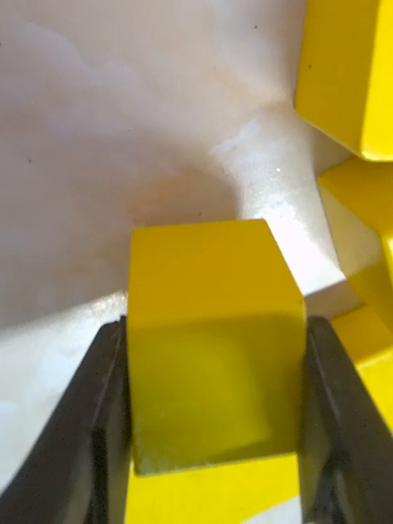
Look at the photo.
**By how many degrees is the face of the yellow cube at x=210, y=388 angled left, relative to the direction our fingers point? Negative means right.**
-8

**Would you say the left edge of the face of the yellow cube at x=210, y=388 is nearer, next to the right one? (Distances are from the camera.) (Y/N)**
Y

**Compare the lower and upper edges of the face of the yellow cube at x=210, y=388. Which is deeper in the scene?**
The lower edge.

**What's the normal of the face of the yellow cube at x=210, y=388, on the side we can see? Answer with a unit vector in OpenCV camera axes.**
[0.10, 0.40, -0.91]

